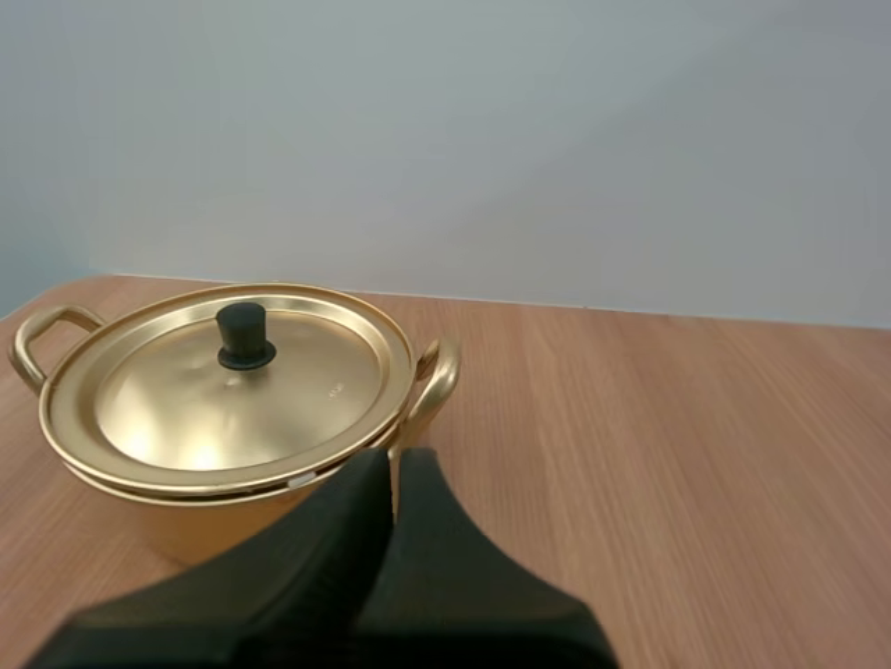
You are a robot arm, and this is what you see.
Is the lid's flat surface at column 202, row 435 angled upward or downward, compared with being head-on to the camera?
Up
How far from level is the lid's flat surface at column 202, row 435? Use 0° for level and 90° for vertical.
5°
